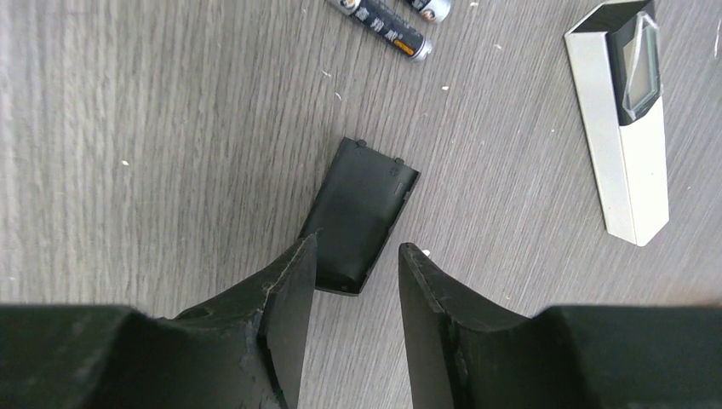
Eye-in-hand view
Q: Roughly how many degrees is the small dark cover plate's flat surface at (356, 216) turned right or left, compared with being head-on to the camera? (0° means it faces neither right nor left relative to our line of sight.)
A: 23° right.
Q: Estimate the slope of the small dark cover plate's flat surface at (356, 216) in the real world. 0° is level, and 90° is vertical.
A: 4°.
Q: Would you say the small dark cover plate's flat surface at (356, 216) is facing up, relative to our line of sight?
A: No.
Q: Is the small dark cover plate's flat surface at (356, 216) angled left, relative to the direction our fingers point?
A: No.
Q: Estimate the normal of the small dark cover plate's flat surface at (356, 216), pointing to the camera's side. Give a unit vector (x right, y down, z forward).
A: (0.37, 0.36, -0.86)
